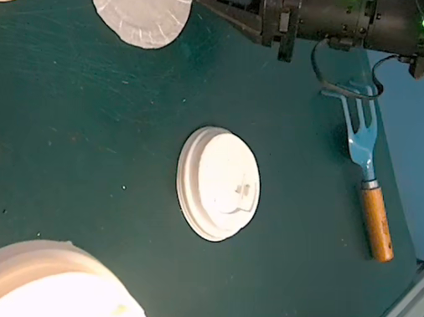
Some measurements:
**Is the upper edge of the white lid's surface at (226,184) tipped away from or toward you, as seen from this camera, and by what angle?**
4° away

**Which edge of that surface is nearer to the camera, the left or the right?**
left

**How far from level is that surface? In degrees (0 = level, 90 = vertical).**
2°

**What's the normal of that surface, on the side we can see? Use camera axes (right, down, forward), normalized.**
x=0.72, y=-0.07, z=-0.69

